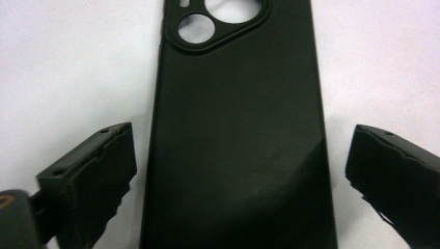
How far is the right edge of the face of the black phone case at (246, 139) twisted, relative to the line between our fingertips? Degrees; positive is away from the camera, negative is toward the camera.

2

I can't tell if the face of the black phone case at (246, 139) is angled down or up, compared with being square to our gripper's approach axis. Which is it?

up

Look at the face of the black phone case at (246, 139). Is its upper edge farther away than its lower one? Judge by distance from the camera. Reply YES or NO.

YES

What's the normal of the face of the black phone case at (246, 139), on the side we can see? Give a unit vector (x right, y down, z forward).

x=0.03, y=-0.23, z=-0.97

